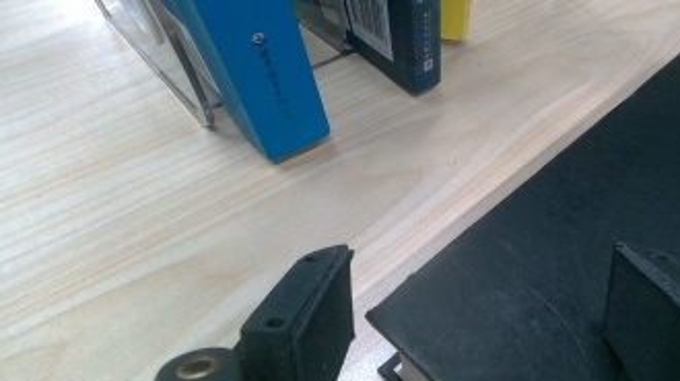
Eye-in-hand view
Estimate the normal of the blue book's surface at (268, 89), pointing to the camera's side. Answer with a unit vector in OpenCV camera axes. (0.38, 0.61, -0.70)
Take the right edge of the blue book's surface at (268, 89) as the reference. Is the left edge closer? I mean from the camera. Yes.
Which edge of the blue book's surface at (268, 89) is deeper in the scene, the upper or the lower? Lower.
